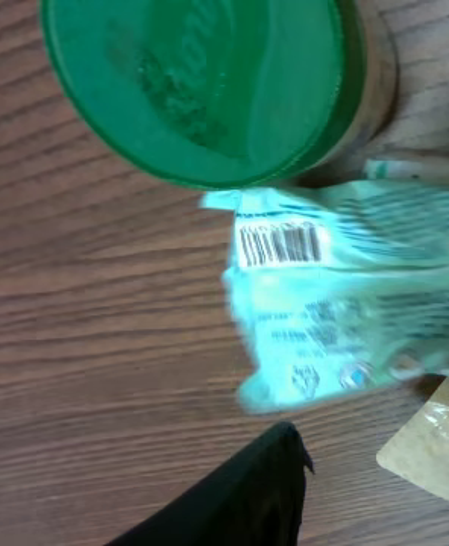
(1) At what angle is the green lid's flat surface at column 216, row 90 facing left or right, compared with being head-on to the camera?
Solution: left by 24 degrees
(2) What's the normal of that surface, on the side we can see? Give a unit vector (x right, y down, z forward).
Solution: (-0.39, 0.38, -0.84)
